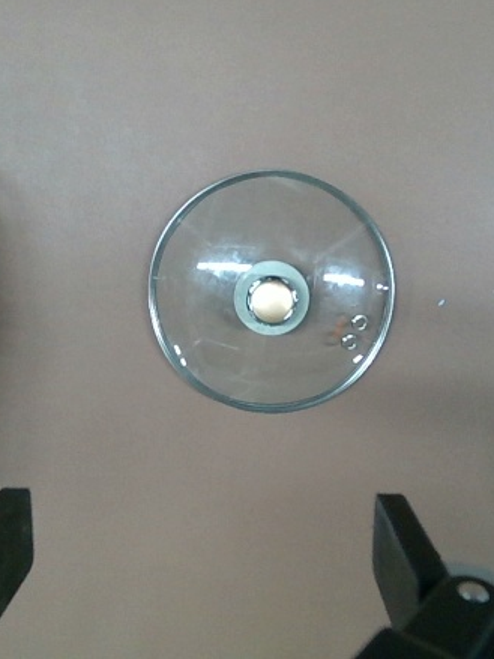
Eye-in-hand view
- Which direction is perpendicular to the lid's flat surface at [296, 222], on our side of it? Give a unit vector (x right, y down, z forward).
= [-0.03, 0.17, -0.98]
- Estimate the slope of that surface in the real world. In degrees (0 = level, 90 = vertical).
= 0 deg
